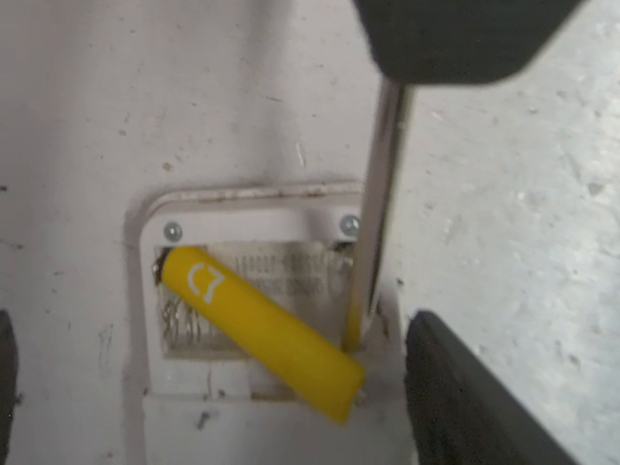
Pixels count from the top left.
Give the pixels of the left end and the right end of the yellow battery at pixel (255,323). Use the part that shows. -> (169,253) and (354,403)
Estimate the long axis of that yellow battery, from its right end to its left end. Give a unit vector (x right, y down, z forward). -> [-0.84, -0.54, -0.06]
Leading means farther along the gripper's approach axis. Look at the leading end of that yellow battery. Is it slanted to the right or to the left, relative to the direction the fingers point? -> Left
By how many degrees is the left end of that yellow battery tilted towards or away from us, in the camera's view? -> Towards by 3°
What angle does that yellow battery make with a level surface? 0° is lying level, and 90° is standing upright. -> 4°
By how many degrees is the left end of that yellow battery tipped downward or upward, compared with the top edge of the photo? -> Up by 39°
